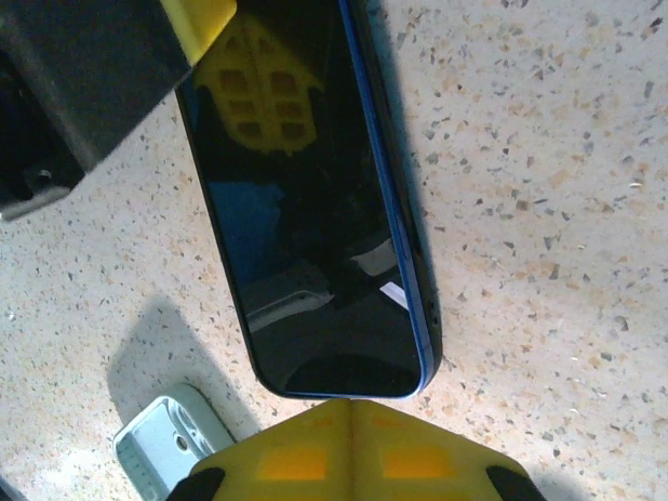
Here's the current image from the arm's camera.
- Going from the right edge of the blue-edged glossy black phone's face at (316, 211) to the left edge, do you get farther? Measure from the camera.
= yes
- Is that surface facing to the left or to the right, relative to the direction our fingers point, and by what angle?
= to the left by 25 degrees
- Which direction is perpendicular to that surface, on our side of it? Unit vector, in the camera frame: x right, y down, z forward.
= [-0.45, 0.21, -0.86]
